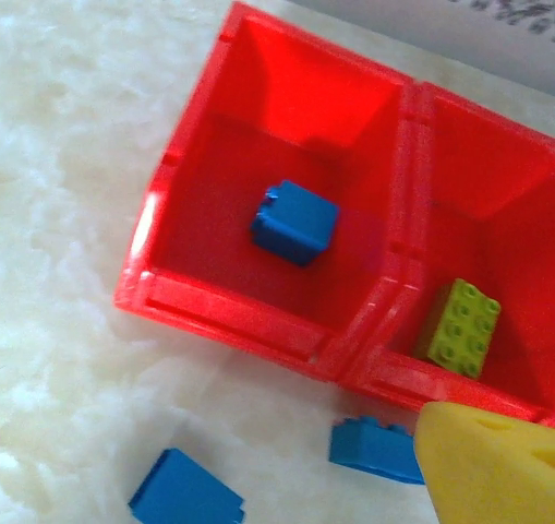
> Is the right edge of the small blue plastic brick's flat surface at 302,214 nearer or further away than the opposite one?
Further away
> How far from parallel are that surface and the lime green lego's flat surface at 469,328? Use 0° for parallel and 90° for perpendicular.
4 degrees
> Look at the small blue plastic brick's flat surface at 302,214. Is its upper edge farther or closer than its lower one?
Farther
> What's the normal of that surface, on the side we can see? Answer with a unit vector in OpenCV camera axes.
x=0.34, y=-0.35, z=-0.87
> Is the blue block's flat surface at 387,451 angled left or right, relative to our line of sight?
Right
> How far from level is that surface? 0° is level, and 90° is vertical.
2 degrees
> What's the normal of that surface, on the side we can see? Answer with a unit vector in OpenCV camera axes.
x=0.37, y=-0.37, z=-0.85
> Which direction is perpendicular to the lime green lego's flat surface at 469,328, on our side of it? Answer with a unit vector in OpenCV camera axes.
x=0.35, y=-0.40, z=-0.85
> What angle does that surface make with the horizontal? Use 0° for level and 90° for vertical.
1 degree
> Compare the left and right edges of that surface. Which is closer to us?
Left
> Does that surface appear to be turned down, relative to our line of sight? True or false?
False
